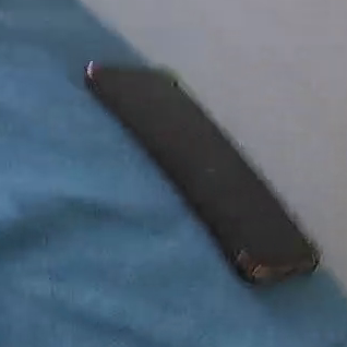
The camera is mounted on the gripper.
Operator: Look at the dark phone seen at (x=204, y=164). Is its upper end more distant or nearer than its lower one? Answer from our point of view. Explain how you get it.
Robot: Ends: upper (x=99, y=53); lower (x=298, y=285)
Axis, lower to upper (right, down, forward): (-0.61, -0.68, 0.41)
Result: More distant
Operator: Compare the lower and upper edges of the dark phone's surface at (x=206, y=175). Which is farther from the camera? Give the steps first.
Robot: Normal (right, down, forward): (0.49, -0.72, -0.49)
Result: Upper
